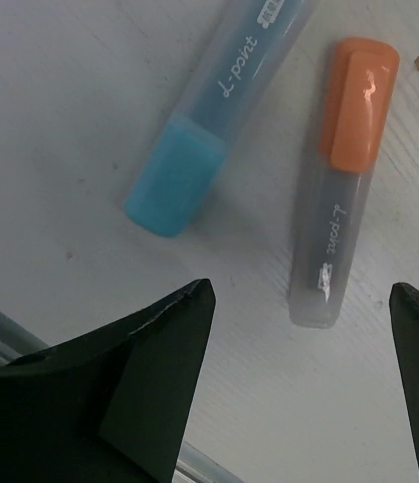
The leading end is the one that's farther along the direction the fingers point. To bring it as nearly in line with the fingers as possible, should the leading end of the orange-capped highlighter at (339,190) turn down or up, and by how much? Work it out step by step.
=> Ends: upper (372,40); lower (309,327)
Axis, lower to upper (right, down, forward): [0.06, -0.88, -0.47]
Fingers: [0.17, -0.77, 0.62]
Result: Turn it 66 deg down
